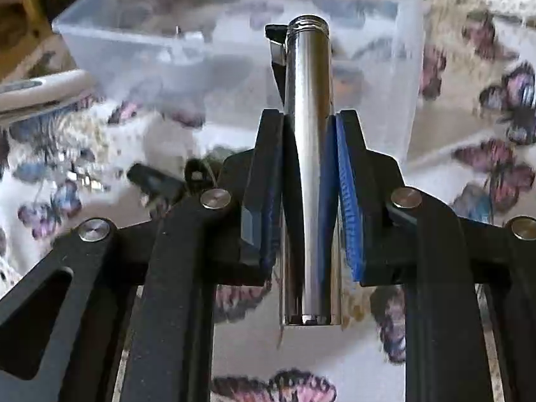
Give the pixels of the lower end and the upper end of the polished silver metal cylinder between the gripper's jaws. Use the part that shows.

(312, 325) and (306, 15)

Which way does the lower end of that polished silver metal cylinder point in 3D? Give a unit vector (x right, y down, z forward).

[-0.03, 0.96, -0.28]

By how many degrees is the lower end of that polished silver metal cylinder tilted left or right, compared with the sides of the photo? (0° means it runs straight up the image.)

1° right

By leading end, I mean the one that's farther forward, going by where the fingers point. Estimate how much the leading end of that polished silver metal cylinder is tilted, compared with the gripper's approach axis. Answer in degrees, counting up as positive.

34

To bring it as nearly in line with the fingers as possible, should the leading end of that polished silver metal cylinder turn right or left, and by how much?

turn it 1° right

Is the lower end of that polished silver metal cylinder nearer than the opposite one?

yes

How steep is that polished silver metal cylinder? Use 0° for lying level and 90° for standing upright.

14°

